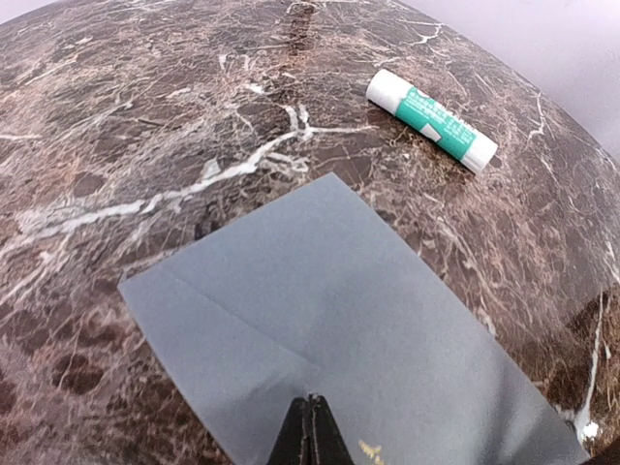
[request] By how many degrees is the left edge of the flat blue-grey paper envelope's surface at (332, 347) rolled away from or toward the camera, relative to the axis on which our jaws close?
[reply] 12° toward the camera
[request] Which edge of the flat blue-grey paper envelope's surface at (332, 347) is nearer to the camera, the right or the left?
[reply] The left edge
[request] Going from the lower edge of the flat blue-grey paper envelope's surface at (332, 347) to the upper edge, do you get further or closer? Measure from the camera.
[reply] Further
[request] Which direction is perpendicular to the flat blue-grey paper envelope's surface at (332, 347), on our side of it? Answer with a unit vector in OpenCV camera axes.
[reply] [0.21, -0.56, -0.80]
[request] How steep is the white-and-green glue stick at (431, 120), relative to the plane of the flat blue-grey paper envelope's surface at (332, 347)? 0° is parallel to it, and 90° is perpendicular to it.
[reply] 2°
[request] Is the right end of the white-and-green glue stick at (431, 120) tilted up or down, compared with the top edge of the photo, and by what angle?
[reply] 35° down
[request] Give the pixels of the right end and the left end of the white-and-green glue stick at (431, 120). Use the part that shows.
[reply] (488, 163) and (371, 80)
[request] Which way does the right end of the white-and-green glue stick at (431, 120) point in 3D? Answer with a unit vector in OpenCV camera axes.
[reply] [0.75, 0.62, -0.21]
